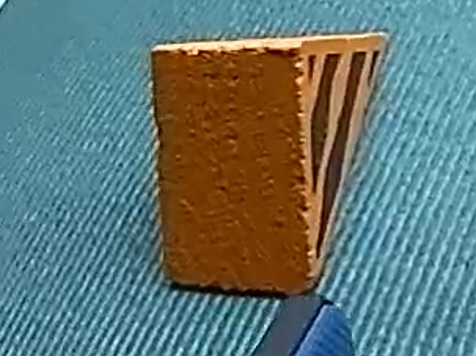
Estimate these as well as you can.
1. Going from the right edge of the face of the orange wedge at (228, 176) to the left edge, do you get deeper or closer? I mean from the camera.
deeper
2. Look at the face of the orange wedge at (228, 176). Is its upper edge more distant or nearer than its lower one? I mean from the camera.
nearer
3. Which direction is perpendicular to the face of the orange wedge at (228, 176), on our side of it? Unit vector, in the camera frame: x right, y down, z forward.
x=-0.48, y=0.16, z=-0.86
